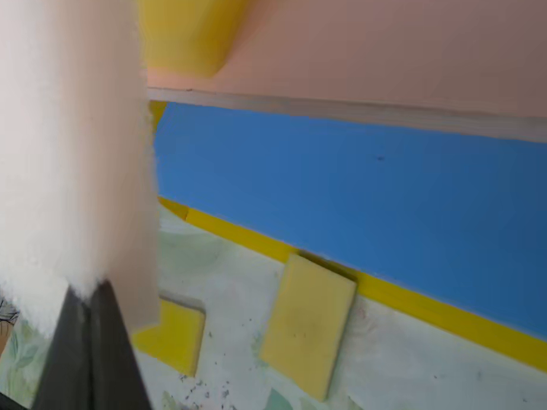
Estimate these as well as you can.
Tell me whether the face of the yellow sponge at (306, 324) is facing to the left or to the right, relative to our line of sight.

left

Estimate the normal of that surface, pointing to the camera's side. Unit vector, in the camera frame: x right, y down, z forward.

[-0.39, -0.21, -0.90]

